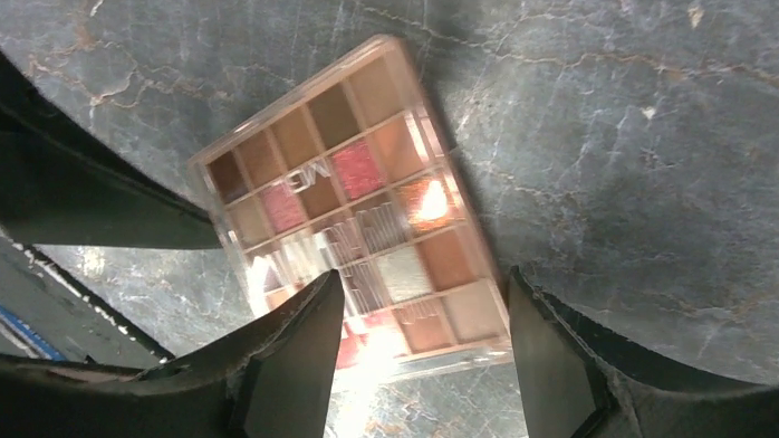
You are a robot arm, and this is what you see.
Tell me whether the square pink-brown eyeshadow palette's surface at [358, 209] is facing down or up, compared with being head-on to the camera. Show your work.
Normal (right, down, forward): [-0.48, 0.23, -0.84]
Result: Down.
